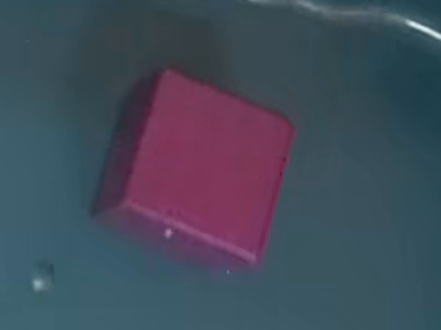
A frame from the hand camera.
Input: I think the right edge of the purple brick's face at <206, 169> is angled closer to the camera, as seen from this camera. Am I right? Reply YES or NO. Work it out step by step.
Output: Normal (right, down, forward): (0.29, -0.06, -0.96)
Result: NO
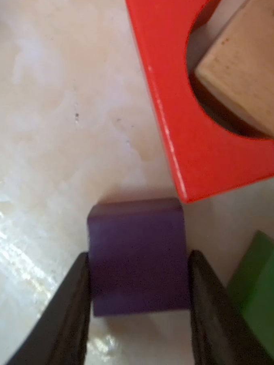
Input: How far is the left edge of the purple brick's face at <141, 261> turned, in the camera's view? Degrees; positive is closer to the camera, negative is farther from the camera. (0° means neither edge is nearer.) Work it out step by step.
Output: Normal (right, down, forward): (0.03, 0.21, -0.98)
Result: 2
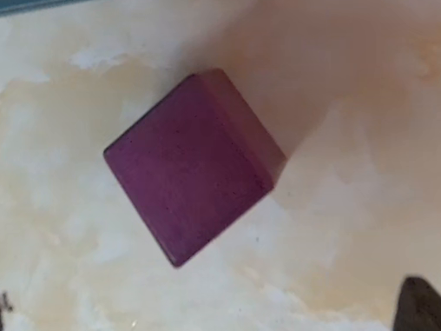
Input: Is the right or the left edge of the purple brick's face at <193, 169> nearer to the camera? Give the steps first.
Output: Normal (right, down, forward): (-0.19, 0.18, -0.97)
Result: The right edge
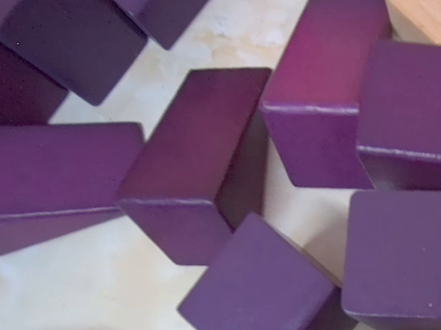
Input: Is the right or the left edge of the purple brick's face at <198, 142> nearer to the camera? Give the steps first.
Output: Normal (right, down, forward): (-0.37, -0.73, -0.57)
Result: The right edge
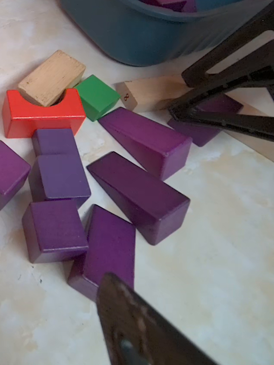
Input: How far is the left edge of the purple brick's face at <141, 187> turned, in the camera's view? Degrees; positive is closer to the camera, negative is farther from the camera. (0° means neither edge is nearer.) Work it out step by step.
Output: Normal (right, down, forward): (0.05, -0.58, -0.82)
Result: 4
